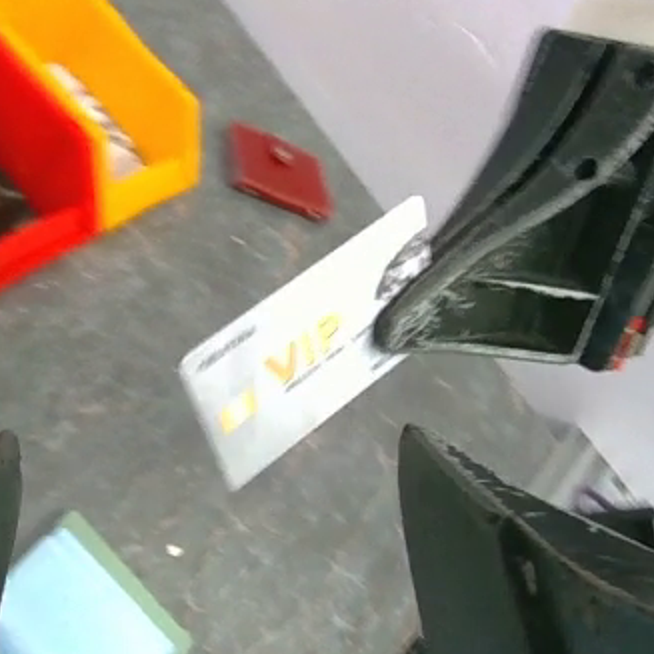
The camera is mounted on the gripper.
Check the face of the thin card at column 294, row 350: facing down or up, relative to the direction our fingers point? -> Up
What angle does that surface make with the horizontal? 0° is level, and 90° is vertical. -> 53°
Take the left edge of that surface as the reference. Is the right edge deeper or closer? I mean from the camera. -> Deeper
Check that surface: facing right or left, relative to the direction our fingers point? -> Right
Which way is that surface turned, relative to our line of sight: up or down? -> Down
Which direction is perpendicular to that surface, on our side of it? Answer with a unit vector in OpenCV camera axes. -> [0.66, 0.39, -0.64]
